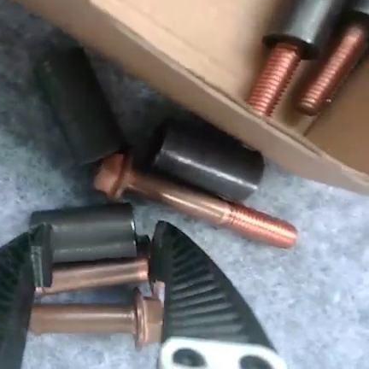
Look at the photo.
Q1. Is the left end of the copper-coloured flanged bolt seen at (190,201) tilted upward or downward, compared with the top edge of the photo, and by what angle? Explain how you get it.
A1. Ends: left (98,169); right (295,239)
Result: Up by 20 degrees

